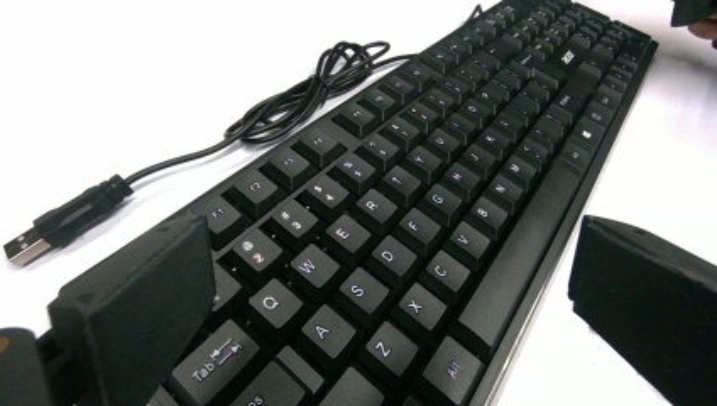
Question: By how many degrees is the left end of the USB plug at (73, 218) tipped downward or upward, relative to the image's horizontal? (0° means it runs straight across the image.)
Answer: Down by 34 degrees

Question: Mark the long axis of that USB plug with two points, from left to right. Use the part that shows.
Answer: (10, 260) and (126, 182)

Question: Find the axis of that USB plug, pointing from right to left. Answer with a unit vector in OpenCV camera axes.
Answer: x=-0.60, y=0.63, z=-0.48

